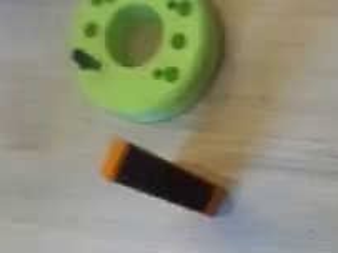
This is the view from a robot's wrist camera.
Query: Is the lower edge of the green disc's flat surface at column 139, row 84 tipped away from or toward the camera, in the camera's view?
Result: toward
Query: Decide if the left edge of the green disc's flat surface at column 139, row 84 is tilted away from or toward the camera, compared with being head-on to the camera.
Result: away
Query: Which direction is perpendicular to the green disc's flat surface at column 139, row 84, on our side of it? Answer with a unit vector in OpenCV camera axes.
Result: x=-0.52, y=-0.26, z=-0.81
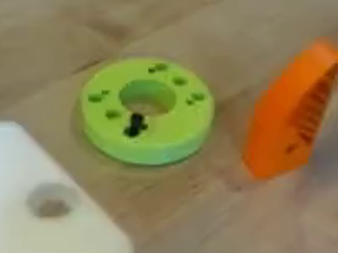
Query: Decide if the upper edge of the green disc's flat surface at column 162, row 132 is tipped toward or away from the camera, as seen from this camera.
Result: away
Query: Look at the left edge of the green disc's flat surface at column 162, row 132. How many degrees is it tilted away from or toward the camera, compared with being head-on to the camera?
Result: toward by 7°
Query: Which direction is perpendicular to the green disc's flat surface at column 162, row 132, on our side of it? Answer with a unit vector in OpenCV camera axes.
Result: x=0.09, y=-0.71, z=-0.70
